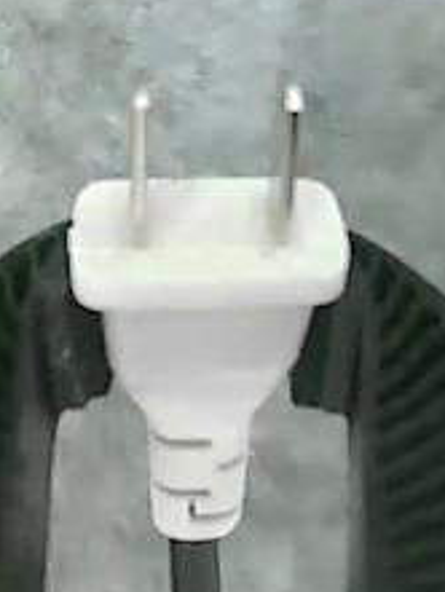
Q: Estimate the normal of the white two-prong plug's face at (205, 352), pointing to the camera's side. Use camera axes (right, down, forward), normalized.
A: (0.06, 0.67, -0.74)
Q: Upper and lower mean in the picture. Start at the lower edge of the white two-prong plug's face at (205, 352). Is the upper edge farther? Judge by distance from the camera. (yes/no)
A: No.
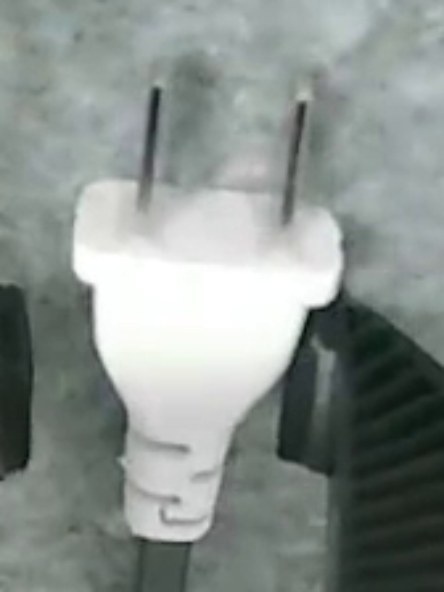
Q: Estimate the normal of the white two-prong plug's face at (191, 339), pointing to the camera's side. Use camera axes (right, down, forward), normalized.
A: (0.09, 0.54, -0.83)
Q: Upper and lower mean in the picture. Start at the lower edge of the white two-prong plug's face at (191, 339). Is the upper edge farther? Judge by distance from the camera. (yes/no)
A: No.
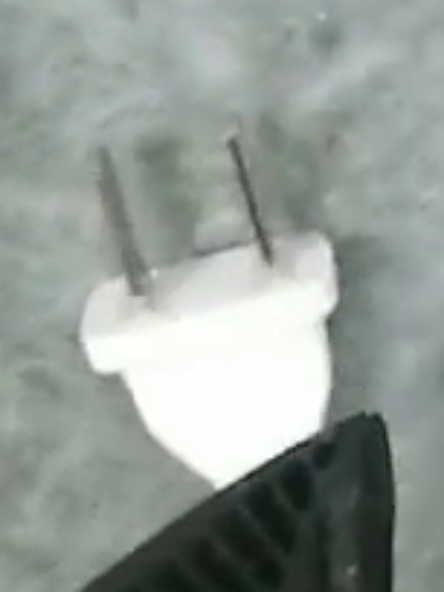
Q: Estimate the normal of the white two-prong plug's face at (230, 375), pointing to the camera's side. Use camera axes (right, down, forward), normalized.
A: (0.02, 0.48, -0.88)
